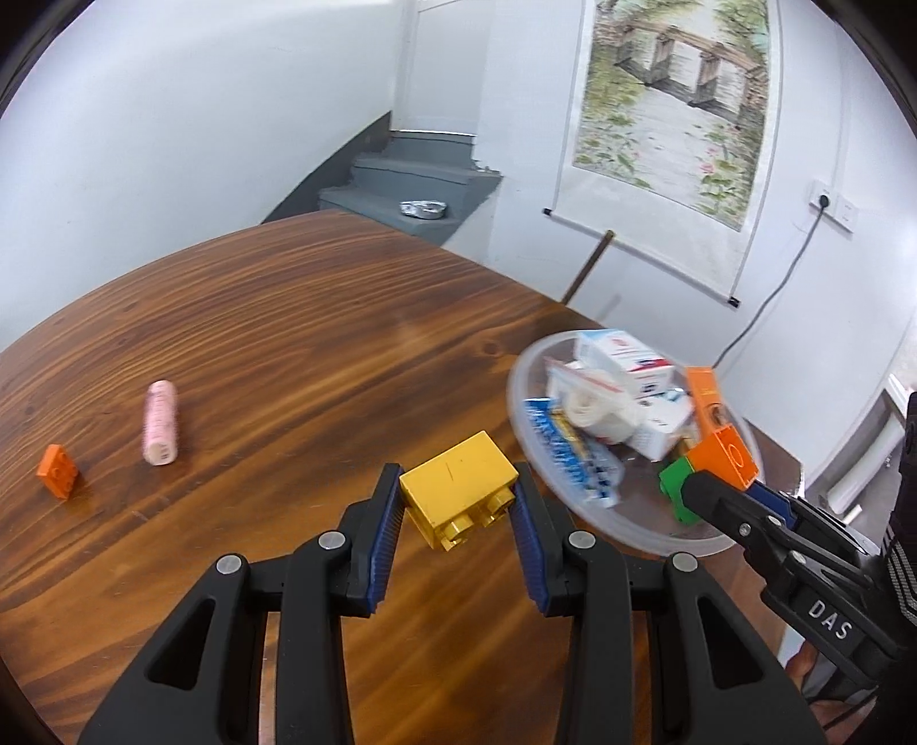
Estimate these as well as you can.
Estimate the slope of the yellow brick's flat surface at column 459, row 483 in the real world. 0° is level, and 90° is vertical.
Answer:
10 deg
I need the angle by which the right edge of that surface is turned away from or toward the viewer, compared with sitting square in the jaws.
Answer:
3 deg away from the viewer
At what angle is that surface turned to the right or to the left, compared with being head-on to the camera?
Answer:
5 deg to the right
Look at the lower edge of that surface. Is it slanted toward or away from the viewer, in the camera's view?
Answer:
Toward the viewer
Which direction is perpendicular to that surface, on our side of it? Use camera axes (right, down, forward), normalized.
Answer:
(0.08, -0.66, -0.75)
